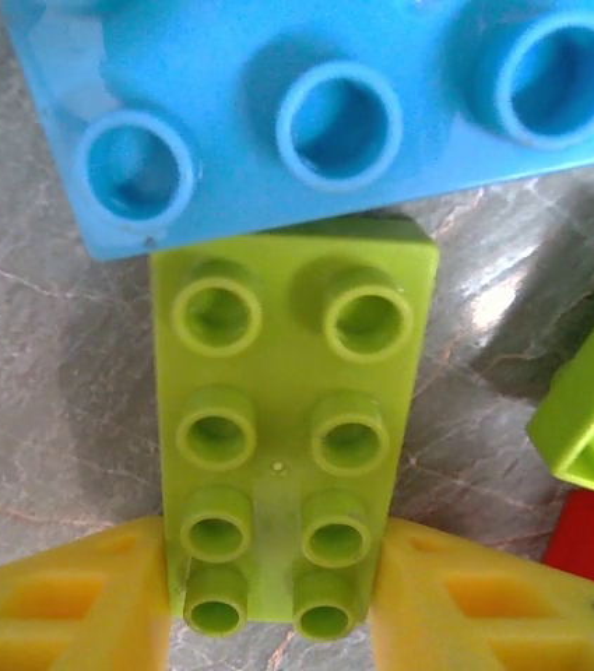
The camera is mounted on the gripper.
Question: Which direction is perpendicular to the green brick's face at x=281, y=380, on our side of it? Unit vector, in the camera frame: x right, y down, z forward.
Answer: (0.04, 0.47, -0.88)

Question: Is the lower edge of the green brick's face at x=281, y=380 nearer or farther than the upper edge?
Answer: Farther

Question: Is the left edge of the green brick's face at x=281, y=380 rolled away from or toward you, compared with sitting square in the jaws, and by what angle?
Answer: 0°

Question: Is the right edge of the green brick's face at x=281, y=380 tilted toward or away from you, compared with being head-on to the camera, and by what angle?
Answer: 1° away

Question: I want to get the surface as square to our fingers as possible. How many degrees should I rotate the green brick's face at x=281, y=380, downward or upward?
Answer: Turn it 3° up

